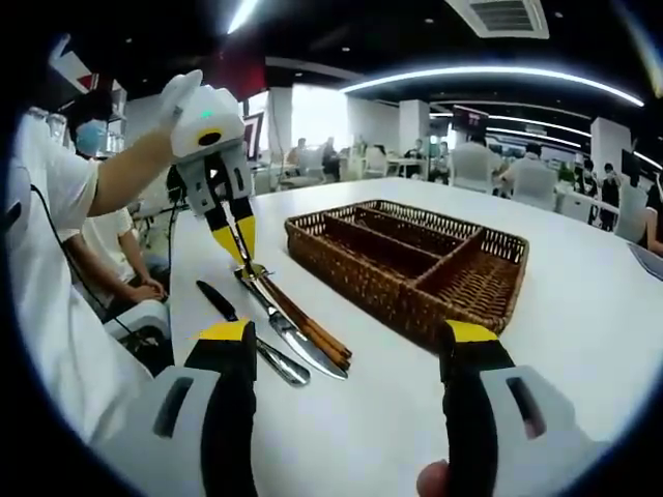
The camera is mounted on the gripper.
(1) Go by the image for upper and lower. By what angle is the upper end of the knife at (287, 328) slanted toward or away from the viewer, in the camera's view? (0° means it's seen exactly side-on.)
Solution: 47 degrees away from the viewer
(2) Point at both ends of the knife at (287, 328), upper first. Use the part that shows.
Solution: (238, 268) and (342, 382)
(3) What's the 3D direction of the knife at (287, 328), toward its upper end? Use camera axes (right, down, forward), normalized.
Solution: x=-0.64, y=-0.32, z=0.70
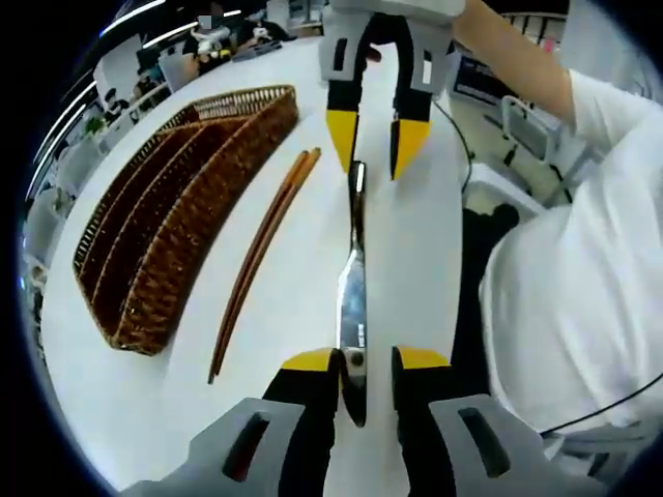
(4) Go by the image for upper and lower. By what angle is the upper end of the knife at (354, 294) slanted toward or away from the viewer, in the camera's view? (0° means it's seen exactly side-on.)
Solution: 26 degrees away from the viewer
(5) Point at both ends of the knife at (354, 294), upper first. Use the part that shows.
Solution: (358, 161) and (350, 426)
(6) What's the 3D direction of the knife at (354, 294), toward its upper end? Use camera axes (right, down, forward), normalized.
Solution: x=0.08, y=-0.87, z=0.48
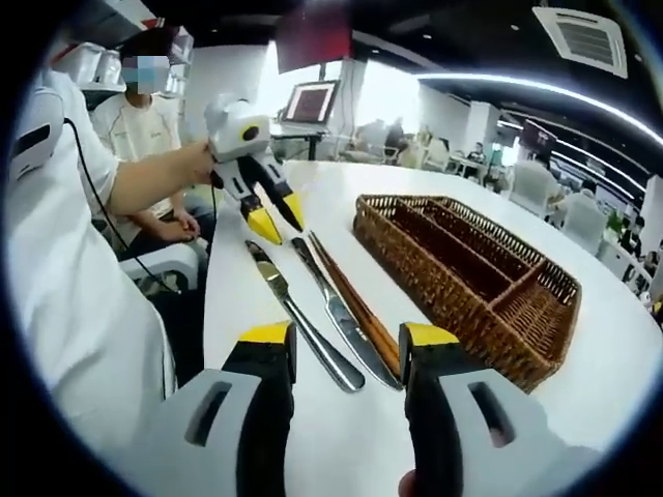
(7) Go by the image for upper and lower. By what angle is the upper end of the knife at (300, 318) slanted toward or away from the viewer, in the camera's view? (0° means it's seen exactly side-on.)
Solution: 39 degrees away from the viewer
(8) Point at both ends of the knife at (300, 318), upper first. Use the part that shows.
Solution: (250, 239) and (358, 391)
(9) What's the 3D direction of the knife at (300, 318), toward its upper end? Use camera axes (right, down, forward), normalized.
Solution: x=-0.56, y=-0.51, z=0.65
